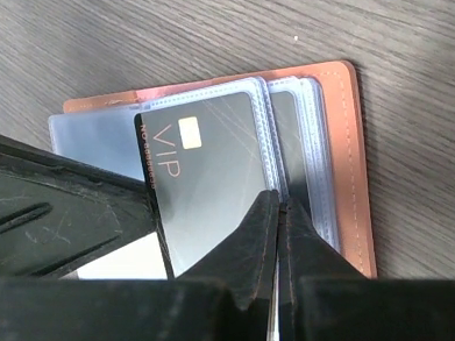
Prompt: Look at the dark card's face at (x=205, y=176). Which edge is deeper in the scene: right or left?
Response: Left.

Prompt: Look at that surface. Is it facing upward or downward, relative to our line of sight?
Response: Down.

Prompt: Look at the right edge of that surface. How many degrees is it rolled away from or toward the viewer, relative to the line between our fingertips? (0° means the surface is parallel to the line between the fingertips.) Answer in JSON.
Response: {"direction": "toward", "degrees": 26}

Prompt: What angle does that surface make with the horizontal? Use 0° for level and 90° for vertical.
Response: 7°.

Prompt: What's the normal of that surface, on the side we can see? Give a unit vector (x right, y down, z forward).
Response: [-0.55, 0.27, -0.79]

